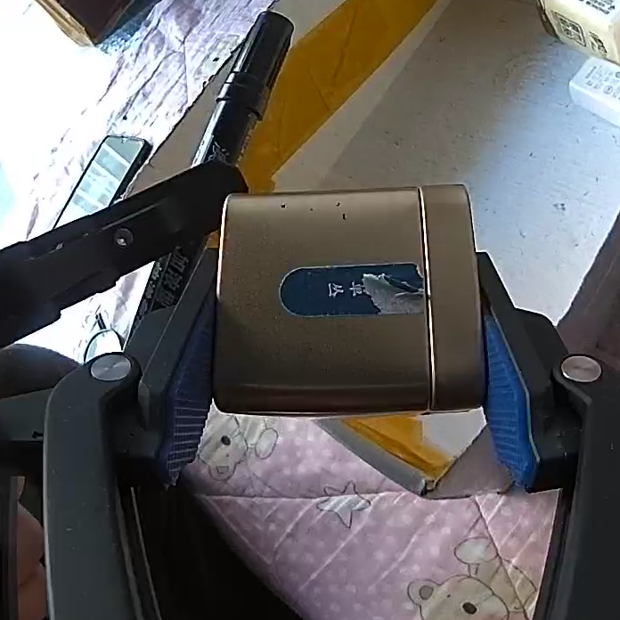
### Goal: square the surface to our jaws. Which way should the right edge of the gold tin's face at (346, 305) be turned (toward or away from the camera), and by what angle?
Turn it 5° away from the camera.

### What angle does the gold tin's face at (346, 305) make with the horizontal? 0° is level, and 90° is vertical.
23°.

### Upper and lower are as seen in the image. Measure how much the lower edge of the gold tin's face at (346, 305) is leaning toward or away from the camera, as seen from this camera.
13° toward.

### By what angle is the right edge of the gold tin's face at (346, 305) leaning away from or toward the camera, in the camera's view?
5° toward.

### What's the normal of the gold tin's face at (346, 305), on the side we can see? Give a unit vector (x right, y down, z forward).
x=-0.14, y=-0.21, z=-0.97

